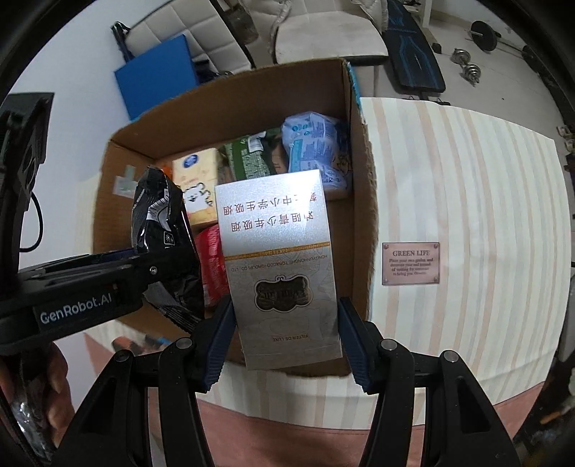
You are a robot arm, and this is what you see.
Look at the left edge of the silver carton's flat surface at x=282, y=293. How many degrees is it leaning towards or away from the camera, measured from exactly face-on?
2 degrees away from the camera
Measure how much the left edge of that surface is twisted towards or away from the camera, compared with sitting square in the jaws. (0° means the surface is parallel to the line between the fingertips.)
1 degree away from the camera
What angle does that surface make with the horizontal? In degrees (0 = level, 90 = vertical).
15 degrees
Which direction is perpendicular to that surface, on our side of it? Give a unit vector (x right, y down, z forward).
x=-0.01, y=0.00, z=-1.00
